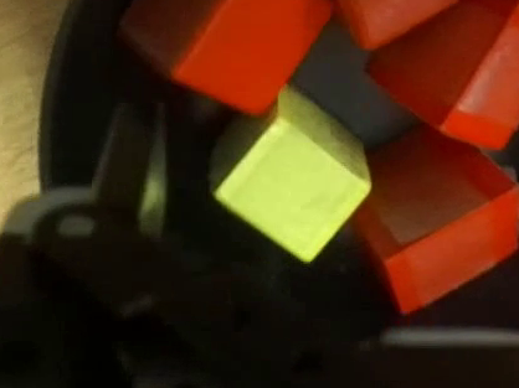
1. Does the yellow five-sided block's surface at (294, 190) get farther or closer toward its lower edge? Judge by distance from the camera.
Farther.
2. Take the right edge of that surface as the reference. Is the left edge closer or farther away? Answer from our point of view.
Closer.
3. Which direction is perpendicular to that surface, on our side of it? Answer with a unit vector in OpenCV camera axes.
[0.17, 0.42, -0.89]
